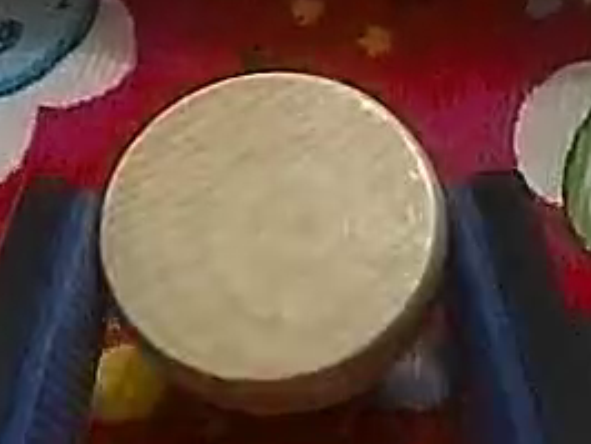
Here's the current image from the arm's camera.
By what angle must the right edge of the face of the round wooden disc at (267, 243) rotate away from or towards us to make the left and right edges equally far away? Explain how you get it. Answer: Normal (right, down, forward): [-0.11, -0.39, -0.91]
Result: turn it away from us by 8°
